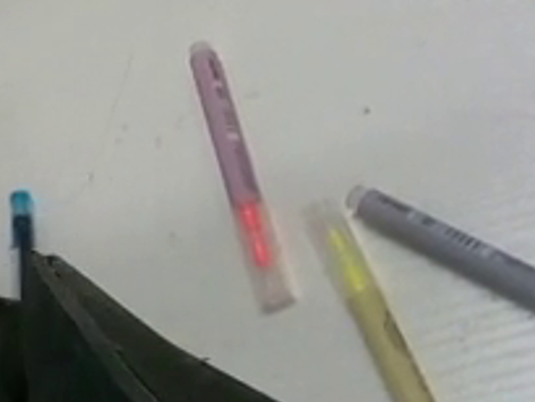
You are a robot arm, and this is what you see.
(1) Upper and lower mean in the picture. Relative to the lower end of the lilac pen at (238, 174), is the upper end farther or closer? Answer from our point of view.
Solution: Farther.
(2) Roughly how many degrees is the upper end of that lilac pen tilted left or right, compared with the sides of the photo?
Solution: Left by 17°.
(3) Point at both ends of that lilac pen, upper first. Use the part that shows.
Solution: (199, 42) and (278, 310)
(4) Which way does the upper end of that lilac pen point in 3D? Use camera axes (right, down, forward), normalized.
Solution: [-0.24, -0.86, 0.45]
